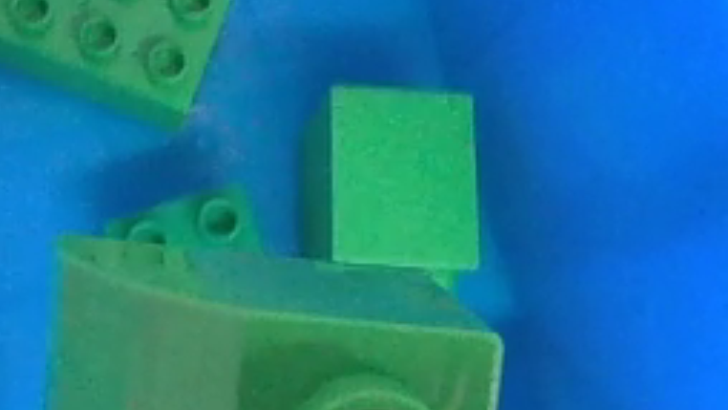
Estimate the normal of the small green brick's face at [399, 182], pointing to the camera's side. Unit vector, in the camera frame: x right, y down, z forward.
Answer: x=0.23, y=-0.22, z=-0.95
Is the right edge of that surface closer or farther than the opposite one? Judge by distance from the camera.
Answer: farther
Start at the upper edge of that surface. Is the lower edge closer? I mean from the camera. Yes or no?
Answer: yes
